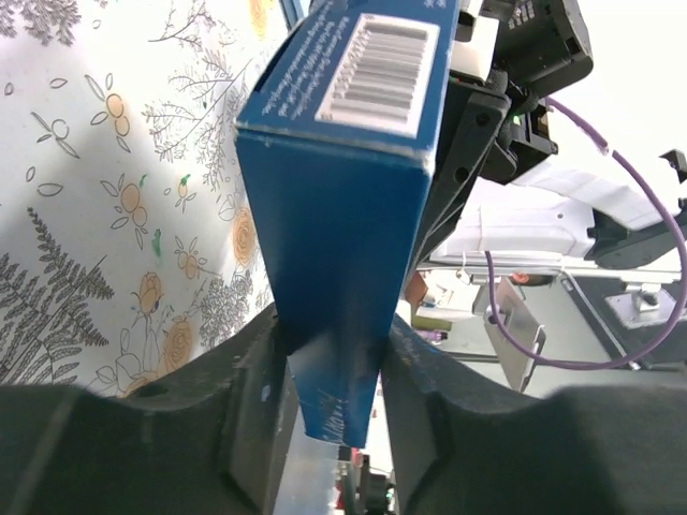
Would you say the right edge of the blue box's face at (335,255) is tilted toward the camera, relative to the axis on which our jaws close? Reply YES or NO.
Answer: YES
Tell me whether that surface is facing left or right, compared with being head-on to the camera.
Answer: Left.
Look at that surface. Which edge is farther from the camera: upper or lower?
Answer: Lower.
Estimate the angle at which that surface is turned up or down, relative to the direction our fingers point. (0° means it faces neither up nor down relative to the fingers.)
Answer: Down by 4 degrees.
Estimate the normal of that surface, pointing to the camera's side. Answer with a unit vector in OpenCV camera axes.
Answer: x=-0.15, y=0.79, z=-0.59
